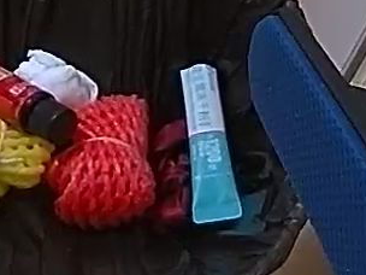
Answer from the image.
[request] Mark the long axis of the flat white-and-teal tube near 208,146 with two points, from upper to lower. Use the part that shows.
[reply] 197,64 and 218,228
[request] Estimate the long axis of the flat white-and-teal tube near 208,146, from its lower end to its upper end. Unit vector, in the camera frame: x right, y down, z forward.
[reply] (-0.11, -0.86, 0.49)
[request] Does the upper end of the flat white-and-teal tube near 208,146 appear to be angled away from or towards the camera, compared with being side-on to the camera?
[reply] away
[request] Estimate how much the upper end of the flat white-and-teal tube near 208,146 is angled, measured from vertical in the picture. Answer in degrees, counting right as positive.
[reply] -7
